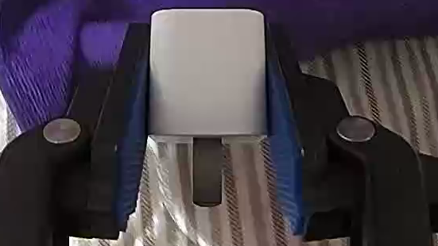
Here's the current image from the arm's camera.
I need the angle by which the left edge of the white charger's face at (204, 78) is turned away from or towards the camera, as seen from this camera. 5 degrees towards the camera.
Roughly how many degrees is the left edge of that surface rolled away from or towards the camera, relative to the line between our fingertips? 5 degrees towards the camera.
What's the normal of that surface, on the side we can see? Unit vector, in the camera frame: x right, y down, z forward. (0.12, -0.02, -0.99)
